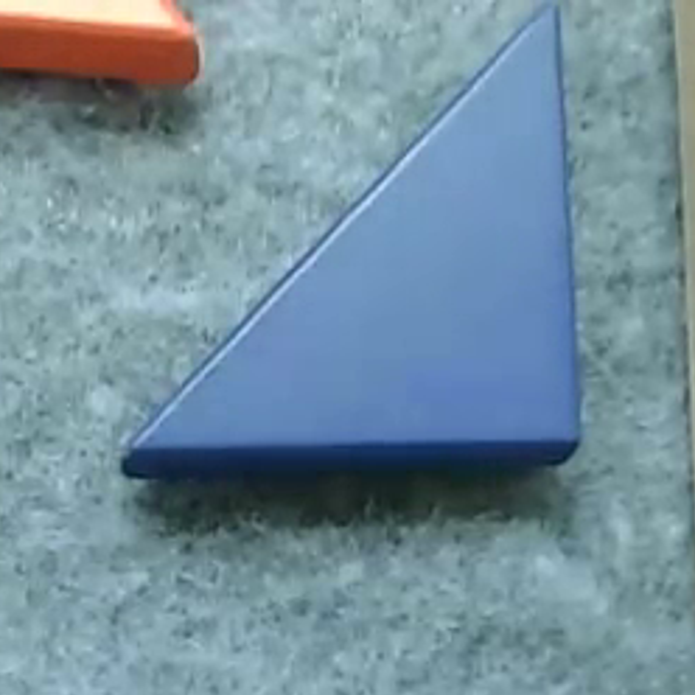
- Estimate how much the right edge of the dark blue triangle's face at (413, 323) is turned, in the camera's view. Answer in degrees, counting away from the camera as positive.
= 6
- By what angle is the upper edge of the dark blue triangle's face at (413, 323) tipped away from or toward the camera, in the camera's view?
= 22 degrees away from the camera
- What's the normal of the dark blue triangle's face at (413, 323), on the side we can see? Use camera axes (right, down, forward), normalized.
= (0.05, -0.36, -0.93)
